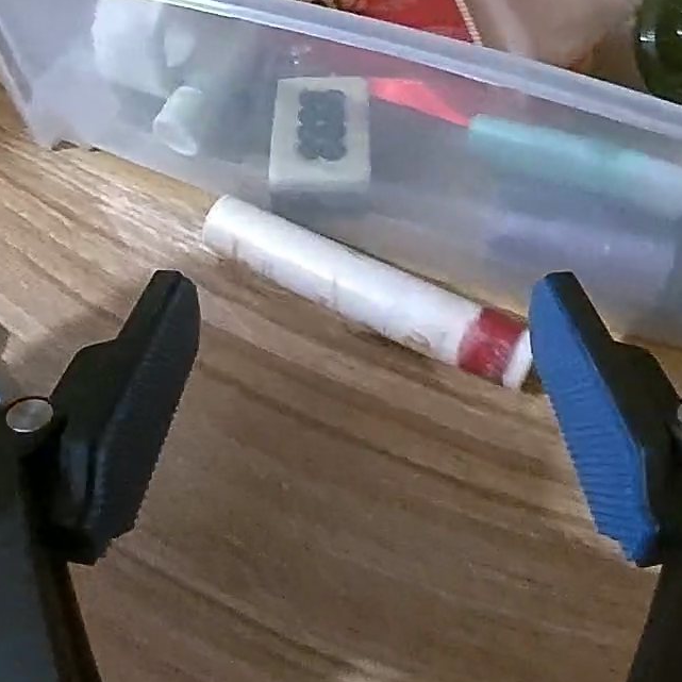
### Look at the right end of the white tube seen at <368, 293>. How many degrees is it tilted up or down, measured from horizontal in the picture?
Down by 25°

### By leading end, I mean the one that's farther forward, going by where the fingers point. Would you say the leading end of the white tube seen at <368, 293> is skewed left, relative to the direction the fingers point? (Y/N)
Y

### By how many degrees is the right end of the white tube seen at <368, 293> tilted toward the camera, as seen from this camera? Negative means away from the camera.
15

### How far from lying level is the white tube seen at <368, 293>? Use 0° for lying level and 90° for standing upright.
1°

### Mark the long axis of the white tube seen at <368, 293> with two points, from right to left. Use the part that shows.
<532, 364> and <207, 215>

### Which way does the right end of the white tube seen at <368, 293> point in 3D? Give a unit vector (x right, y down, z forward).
[0.87, 0.43, -0.25]

